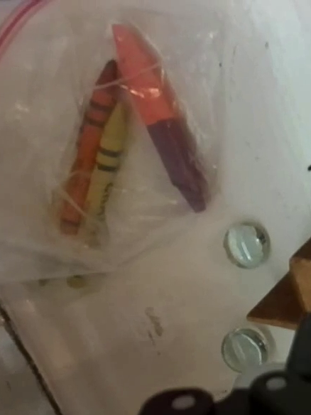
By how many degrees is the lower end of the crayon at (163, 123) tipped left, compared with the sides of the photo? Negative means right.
-24
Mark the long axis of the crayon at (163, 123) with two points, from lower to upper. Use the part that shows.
(202, 210) and (118, 23)
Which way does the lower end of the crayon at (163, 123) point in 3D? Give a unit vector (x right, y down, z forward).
x=0.38, y=0.92, z=-0.07
